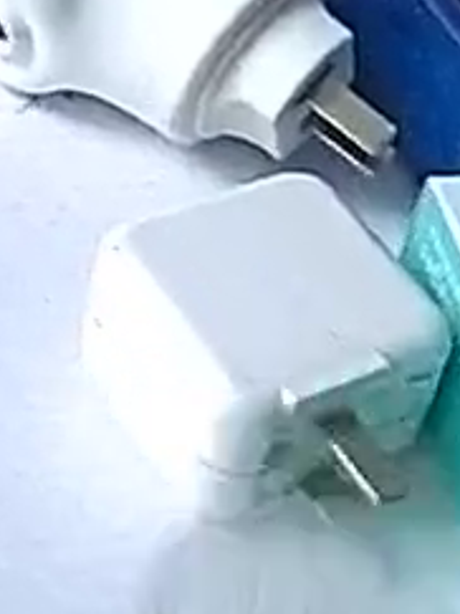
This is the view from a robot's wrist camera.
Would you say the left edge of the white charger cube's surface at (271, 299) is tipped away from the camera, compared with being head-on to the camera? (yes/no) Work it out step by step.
Normal (right, down, forward): [0.15, -0.69, -0.71]
Result: No

